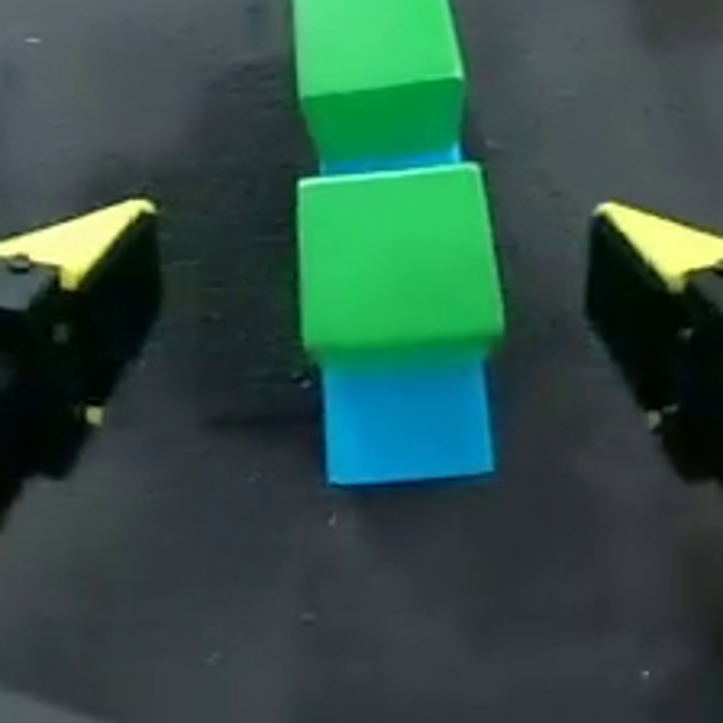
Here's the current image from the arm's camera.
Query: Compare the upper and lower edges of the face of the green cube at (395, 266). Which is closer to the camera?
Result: The lower edge.
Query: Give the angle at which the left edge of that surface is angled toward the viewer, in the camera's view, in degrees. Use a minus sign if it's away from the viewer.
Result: -3
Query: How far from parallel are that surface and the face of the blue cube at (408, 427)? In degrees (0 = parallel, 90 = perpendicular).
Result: 4°.
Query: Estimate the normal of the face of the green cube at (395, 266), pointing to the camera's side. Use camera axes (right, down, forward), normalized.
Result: x=-0.09, y=-0.07, z=-0.99
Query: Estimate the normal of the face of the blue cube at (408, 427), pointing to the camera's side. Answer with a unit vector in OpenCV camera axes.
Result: x=-0.06, y=-0.01, z=-1.00
